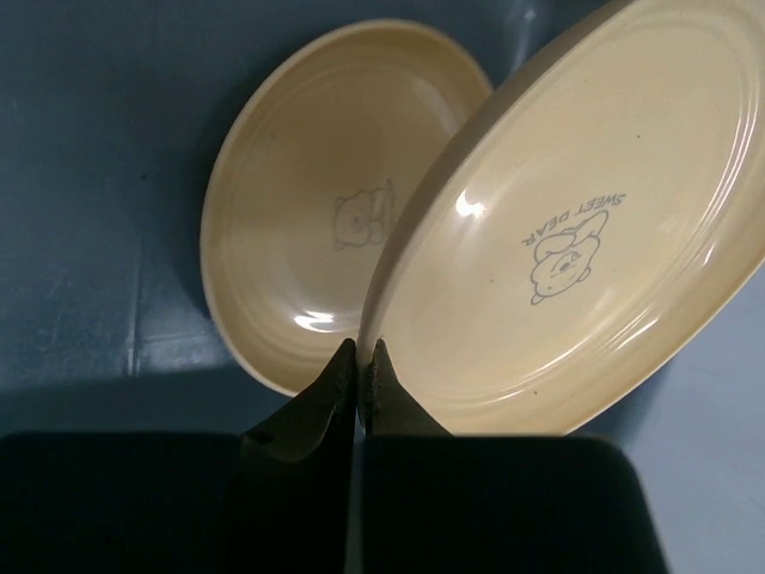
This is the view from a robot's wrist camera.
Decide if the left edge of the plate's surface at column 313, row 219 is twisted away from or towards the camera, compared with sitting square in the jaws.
towards
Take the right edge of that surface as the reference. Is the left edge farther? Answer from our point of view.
no
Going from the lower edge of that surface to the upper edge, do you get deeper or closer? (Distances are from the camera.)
closer
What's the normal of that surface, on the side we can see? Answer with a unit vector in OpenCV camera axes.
(0.64, 0.36, -0.68)
